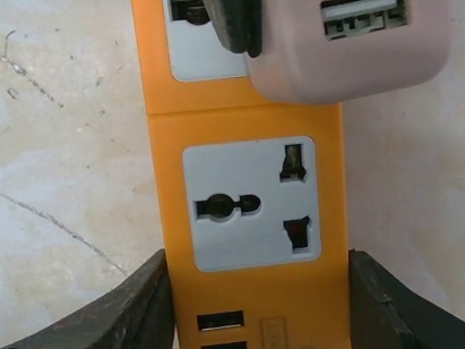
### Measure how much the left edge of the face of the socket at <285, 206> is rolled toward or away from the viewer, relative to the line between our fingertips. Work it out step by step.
Normal (right, down, forward): x=0.02, y=0.17, z=-0.98
Line between the fingertips: x=1.00, y=0.00, z=-0.09
Result: 6° toward.

